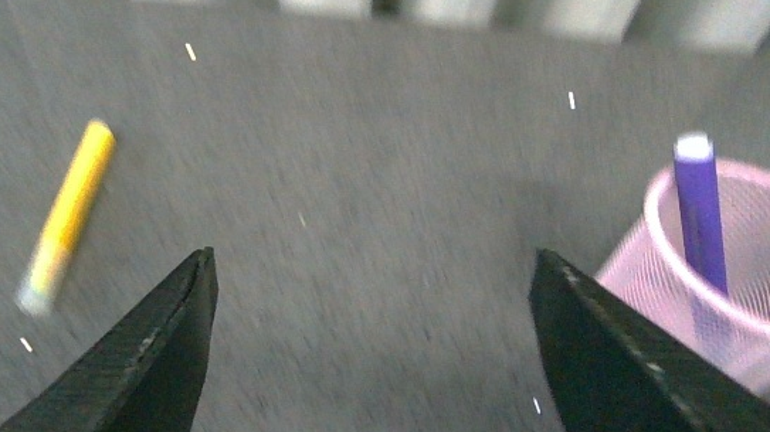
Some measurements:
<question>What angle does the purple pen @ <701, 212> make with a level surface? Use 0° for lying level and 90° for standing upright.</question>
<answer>58 degrees</answer>
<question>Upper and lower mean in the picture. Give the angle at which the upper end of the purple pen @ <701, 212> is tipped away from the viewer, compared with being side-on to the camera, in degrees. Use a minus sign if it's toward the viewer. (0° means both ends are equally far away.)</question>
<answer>-22</answer>
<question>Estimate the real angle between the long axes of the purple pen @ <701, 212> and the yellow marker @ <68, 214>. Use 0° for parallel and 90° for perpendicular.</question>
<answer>55 degrees</answer>
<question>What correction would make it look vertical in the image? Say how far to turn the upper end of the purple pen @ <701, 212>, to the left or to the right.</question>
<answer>turn it right by 6 degrees</answer>
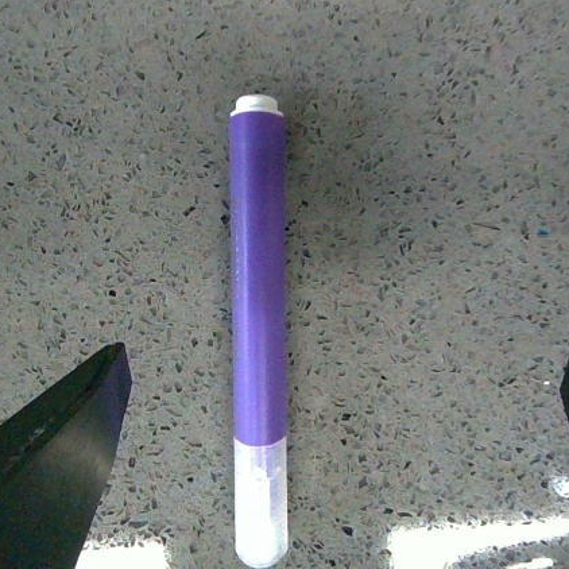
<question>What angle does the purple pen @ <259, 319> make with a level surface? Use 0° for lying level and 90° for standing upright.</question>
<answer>2 degrees</answer>
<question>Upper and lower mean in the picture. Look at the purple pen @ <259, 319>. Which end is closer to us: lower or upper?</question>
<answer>upper</answer>
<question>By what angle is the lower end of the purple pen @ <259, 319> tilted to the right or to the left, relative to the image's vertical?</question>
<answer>right by 1 degree</answer>
